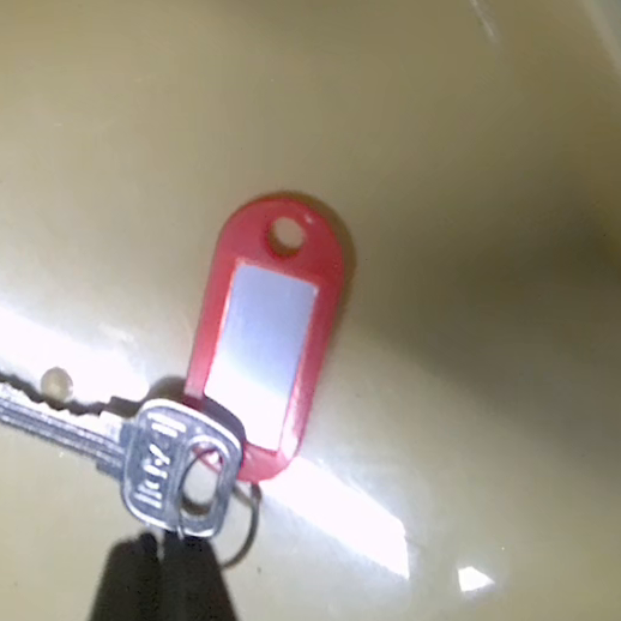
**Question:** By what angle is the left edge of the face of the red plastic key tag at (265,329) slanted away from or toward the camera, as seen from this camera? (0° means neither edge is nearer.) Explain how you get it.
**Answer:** Normal (right, down, forward): (0.00, 0.30, -0.95)
Result: 3 degrees away

